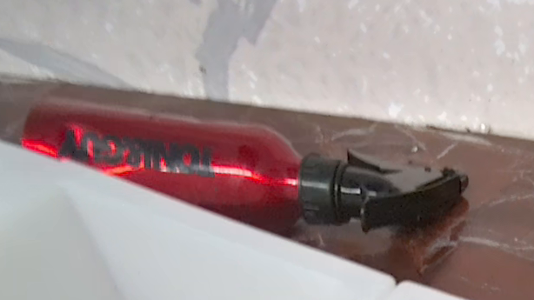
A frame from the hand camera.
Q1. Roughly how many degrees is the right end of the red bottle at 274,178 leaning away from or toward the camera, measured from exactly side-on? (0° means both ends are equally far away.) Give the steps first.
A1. Ends: right 464,211; left 22,135
Axis, left to right (right, down, forward): [0.95, 0.09, -0.31]
Result: Toward by 19°.

